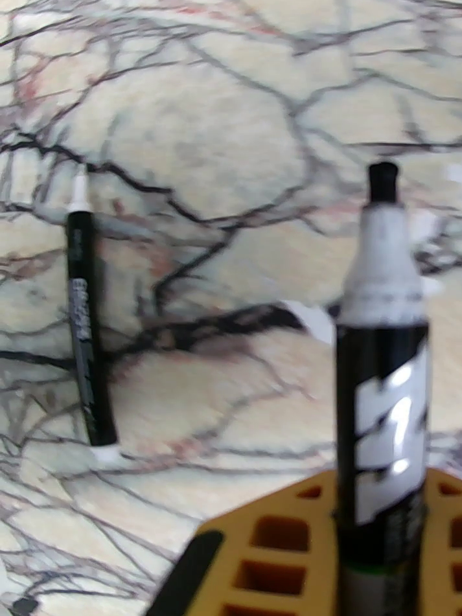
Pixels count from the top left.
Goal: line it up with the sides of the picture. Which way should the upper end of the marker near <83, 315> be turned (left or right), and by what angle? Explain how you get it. Ends: upper <83, 166>; lower <109, 462>
Result: turn it right by 5°
